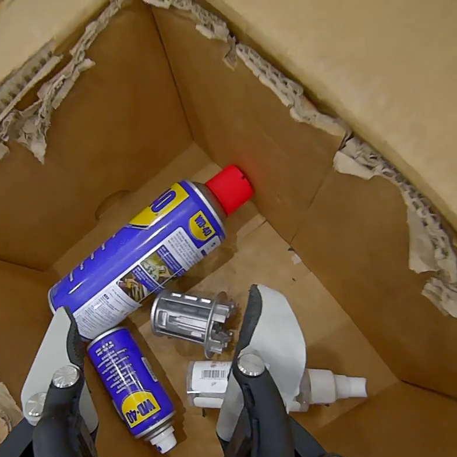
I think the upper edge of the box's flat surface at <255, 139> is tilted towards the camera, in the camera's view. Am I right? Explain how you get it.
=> Normal (right, down, forward): [-0.77, 0.62, -0.15]
Result: yes
